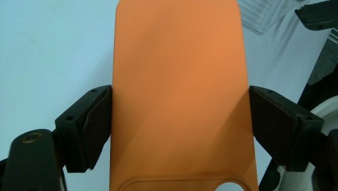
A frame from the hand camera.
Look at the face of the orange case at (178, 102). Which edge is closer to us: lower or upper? lower
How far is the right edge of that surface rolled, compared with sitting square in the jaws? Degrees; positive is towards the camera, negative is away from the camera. -1
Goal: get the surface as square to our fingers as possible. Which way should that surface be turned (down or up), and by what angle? turn it down by 28 degrees
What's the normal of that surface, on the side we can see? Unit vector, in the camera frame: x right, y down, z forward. x=0.02, y=-0.18, z=-0.98
